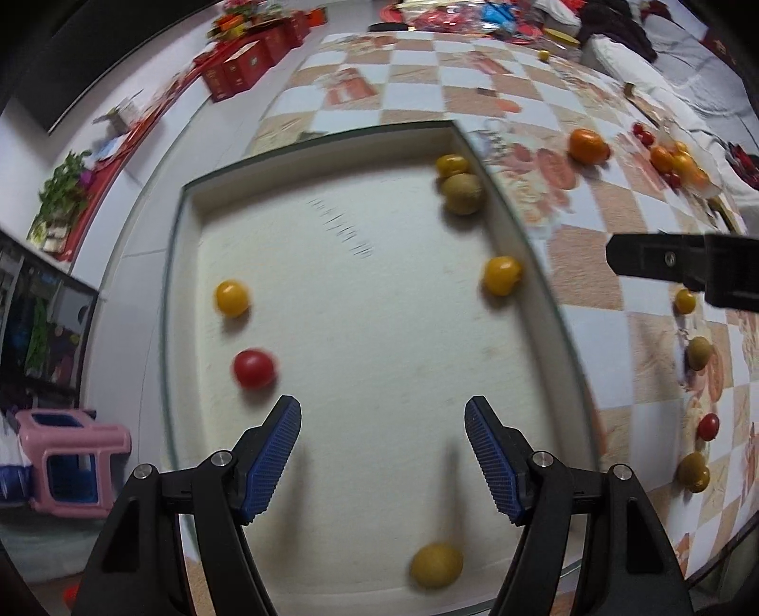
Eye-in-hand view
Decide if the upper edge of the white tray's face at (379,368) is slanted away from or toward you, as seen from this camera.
away from me

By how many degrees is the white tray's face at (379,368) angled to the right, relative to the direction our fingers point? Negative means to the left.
-4

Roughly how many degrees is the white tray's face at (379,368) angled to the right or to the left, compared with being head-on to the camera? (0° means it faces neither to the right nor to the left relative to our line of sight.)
to the left by 3 deg

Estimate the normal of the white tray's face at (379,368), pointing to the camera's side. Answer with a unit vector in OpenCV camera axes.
(-0.05, -0.34, -0.94)

